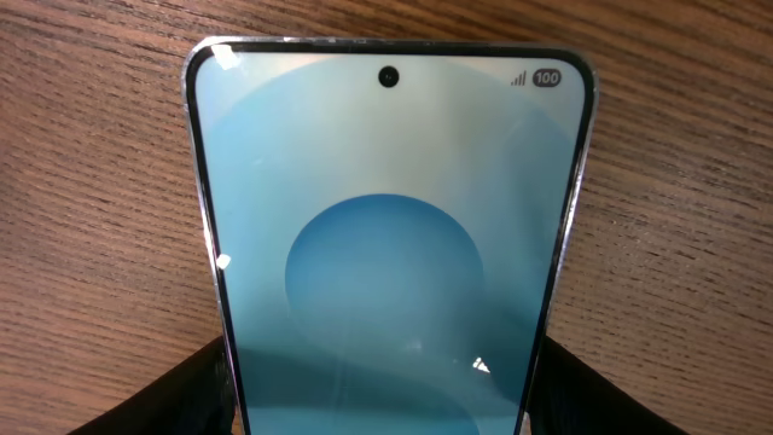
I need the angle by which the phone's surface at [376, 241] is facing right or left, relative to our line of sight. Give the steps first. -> Normal (right, down, forward): x=0.01, y=0.35, z=-0.94
Result: 1° left
